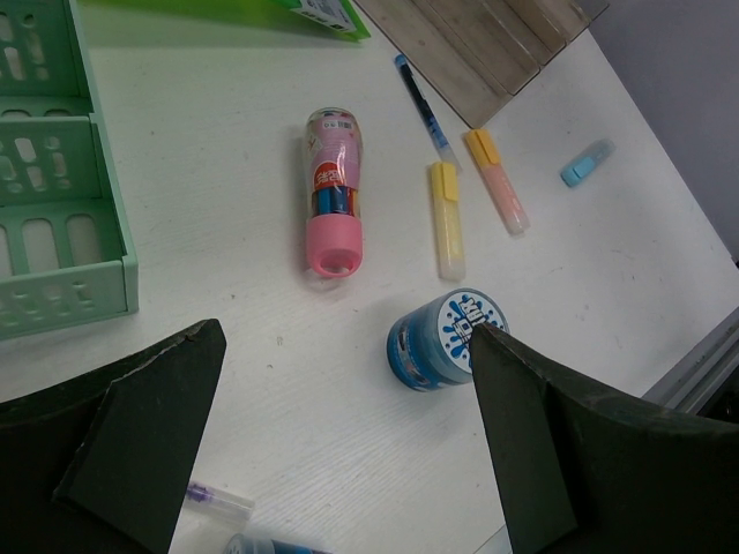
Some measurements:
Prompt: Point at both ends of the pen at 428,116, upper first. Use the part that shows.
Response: 397,56 and 457,174

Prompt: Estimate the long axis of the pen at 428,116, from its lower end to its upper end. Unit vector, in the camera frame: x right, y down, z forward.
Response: [-0.41, -0.90, 0.12]

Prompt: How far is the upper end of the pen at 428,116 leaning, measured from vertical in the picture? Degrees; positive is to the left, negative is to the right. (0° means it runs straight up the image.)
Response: 27

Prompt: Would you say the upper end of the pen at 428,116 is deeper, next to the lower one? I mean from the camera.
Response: yep

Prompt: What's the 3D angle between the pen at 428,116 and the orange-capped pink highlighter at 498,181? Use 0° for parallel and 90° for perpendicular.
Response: 3 degrees

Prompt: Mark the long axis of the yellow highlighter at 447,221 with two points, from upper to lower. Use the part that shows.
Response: 442,161 and 452,280

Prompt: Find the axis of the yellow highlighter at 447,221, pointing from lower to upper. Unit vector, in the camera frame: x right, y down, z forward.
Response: [-0.04, -0.97, 0.24]

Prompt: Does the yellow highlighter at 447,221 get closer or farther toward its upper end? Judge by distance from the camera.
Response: farther

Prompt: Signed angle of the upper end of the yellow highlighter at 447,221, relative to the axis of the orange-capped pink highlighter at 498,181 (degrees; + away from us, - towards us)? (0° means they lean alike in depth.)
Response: 11

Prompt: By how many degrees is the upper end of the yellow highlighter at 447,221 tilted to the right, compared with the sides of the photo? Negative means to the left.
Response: -5

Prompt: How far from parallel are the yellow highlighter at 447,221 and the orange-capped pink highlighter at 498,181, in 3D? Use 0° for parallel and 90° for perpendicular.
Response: 21 degrees

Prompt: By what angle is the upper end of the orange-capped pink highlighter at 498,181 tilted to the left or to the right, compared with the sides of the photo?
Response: left by 24 degrees

